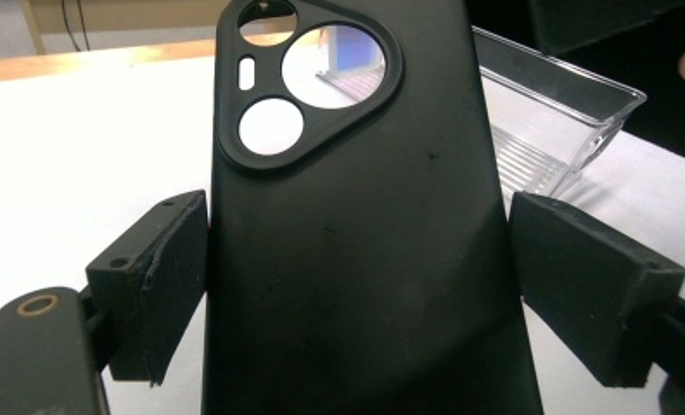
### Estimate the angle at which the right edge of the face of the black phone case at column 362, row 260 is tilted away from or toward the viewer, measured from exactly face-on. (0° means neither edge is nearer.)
3° away from the viewer

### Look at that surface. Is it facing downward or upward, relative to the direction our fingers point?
Upward

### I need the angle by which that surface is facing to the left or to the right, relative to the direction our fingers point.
5° to the left

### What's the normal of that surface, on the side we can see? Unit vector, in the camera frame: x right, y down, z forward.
x=-0.01, y=-0.23, z=-0.97

